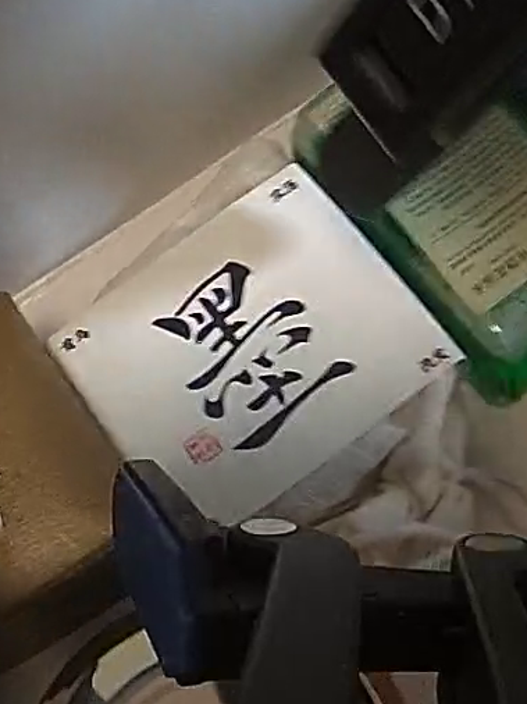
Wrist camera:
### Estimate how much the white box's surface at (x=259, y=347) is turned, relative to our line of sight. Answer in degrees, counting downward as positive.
-21

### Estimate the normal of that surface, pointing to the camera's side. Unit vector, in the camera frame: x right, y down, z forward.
(-0.08, -0.35, -0.93)

